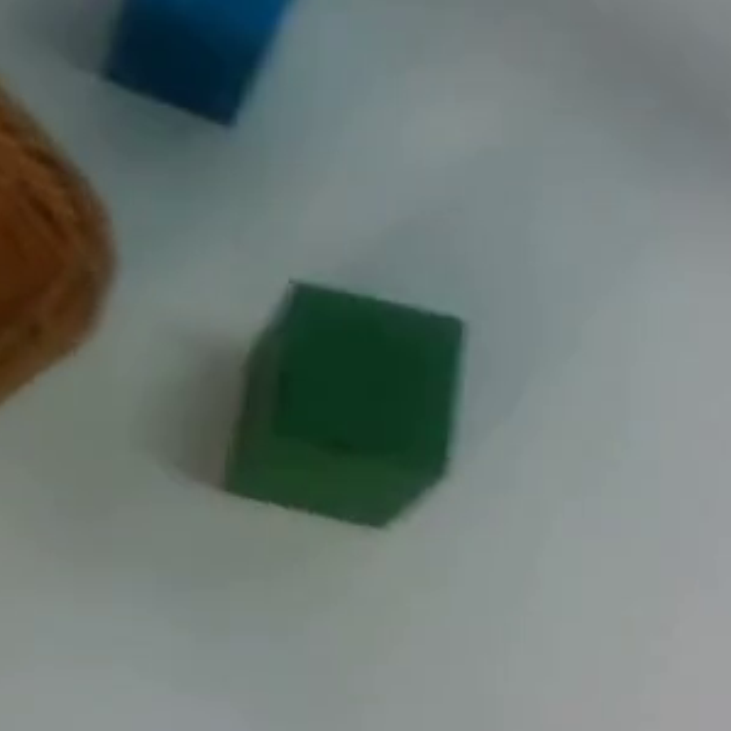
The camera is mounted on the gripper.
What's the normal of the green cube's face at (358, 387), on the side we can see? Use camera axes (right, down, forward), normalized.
(0.32, -0.44, -0.84)

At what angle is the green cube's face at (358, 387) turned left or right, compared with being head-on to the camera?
20° right

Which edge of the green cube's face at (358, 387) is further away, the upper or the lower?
the upper edge

